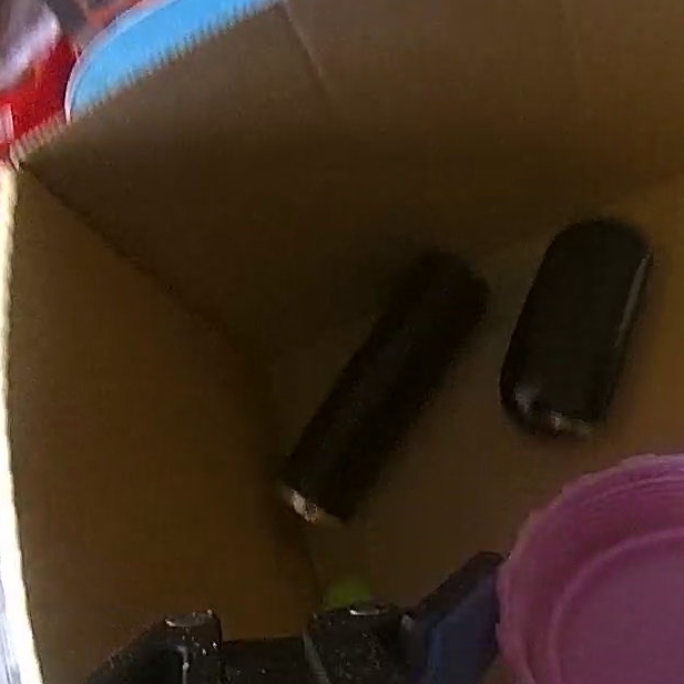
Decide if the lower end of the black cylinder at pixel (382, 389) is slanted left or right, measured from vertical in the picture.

Left

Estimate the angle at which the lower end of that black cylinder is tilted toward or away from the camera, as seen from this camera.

10° toward

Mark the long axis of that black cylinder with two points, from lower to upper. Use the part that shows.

(305, 521) and (465, 261)

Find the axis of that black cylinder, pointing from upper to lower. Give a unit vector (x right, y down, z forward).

x=-0.54, y=0.82, z=-0.19

